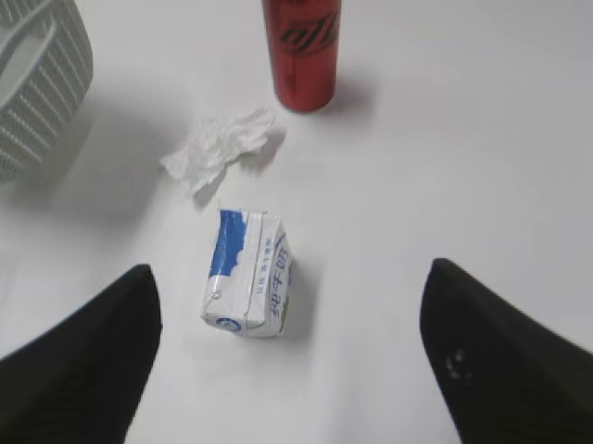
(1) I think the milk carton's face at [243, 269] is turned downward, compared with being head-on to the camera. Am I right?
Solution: No
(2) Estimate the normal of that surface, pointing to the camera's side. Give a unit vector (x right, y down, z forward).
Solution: x=0.09, y=-0.35, z=-0.93
